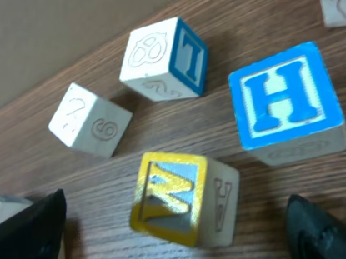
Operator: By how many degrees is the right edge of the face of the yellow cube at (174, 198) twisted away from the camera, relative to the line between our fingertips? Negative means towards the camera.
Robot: -29
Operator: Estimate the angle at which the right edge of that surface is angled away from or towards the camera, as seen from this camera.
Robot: Towards the camera by 30 deg.
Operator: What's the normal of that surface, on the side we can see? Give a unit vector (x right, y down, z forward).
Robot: [-0.50, -0.31, -0.81]
